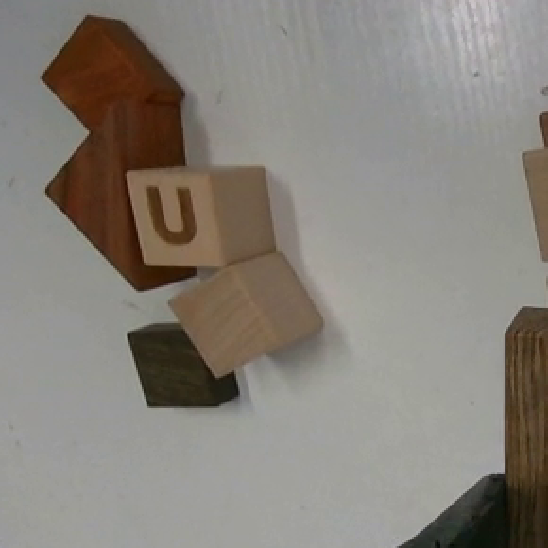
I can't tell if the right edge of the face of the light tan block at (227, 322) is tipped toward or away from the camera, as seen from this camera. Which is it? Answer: toward
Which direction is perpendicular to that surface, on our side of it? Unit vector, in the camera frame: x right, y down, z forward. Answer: x=-0.50, y=0.23, z=-0.84
